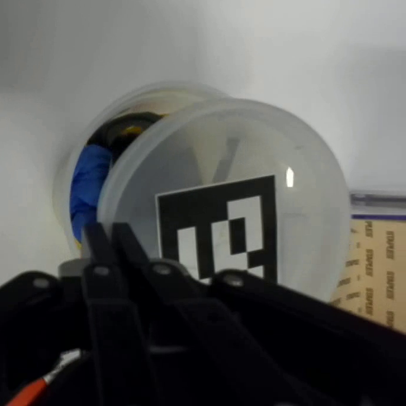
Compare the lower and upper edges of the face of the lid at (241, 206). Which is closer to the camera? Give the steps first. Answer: Normal (right, down, forward): x=0.50, y=0.14, z=-0.85
Result: The upper edge
